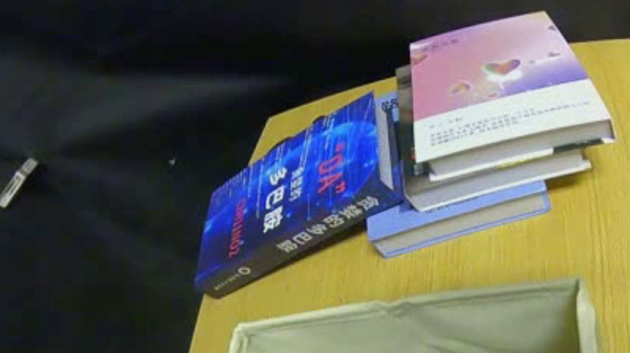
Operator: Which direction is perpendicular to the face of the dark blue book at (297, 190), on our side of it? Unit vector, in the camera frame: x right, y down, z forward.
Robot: [-0.67, -0.54, -0.51]
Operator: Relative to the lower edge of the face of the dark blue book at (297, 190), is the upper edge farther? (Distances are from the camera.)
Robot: Yes.
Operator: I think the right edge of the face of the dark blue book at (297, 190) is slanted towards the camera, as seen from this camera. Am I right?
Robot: Yes.
